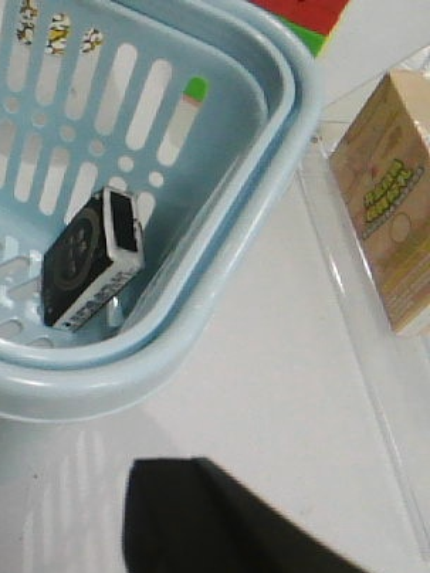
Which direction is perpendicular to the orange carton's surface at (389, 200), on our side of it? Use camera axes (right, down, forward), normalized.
(-0.92, -0.05, -0.39)

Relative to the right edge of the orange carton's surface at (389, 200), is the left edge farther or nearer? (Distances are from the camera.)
farther

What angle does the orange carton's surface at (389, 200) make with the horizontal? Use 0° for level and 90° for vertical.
90°

